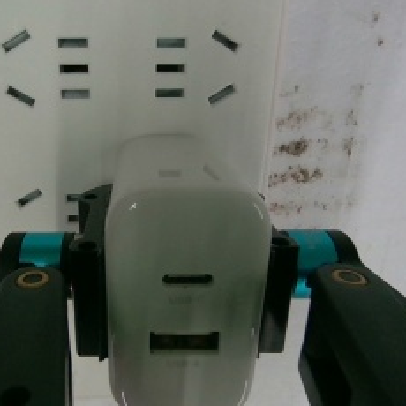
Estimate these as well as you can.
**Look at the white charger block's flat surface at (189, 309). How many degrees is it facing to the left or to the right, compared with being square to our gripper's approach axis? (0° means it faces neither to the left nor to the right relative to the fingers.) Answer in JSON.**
{"direction": "right", "degrees": 2}

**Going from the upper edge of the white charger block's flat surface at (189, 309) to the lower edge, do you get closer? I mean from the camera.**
no

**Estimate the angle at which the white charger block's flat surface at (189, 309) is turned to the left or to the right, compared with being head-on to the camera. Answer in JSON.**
{"direction": "right", "degrees": 13}

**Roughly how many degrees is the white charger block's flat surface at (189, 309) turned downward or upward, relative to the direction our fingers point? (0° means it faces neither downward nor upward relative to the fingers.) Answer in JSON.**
{"direction": "up", "degrees": 1}

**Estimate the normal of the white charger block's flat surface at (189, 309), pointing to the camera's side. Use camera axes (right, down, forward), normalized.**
(0.23, 0.31, -0.92)

